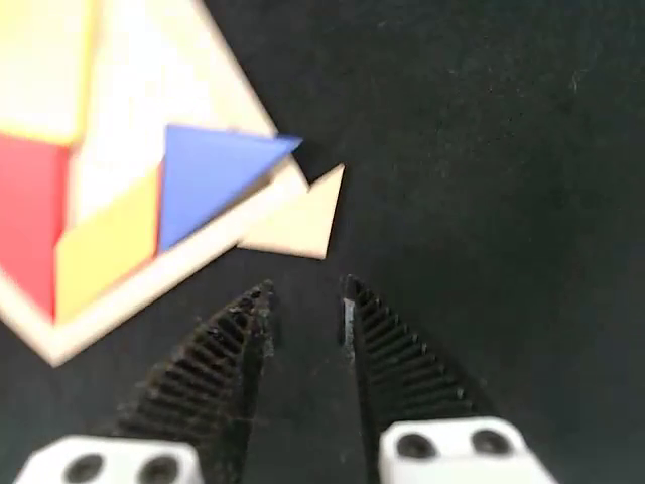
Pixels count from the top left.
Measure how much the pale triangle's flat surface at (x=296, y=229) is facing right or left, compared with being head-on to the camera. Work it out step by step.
Normal (right, down, forward): (0.14, 0.27, -0.95)
Result: 5 deg right
